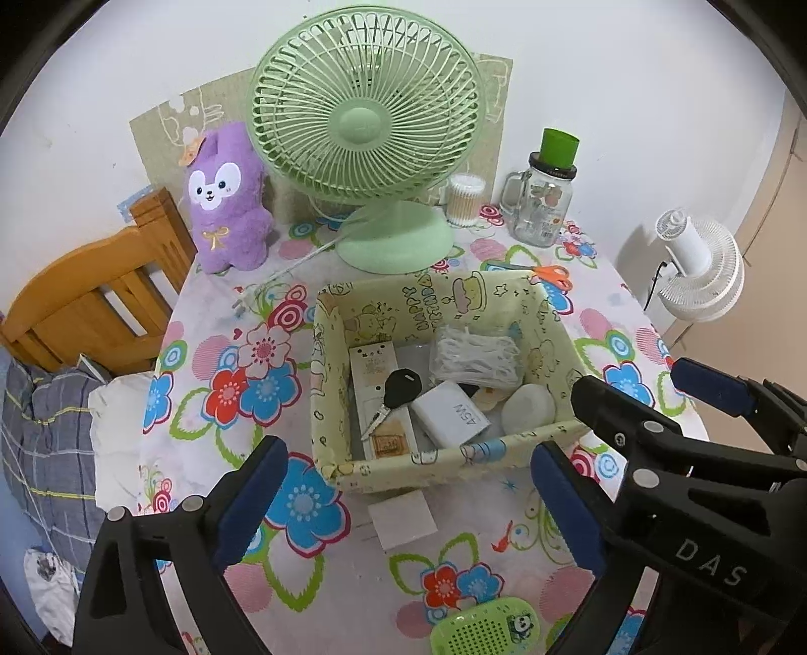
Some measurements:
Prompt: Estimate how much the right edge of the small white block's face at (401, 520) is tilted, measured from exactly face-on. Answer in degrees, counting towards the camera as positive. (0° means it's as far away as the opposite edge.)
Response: 0

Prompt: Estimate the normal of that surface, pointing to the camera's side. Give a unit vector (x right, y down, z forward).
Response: [0.00, -0.63, -0.78]

